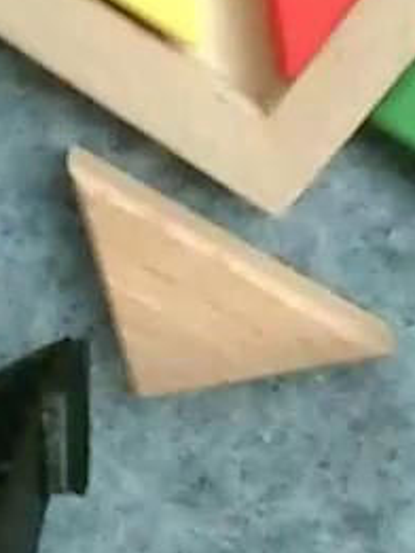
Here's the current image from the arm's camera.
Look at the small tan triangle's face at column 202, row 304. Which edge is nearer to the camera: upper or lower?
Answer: Upper.
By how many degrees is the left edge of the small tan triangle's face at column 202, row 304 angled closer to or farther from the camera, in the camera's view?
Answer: 0°.
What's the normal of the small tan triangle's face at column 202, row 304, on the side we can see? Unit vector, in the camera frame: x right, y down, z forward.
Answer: (0.01, 0.45, -0.89)
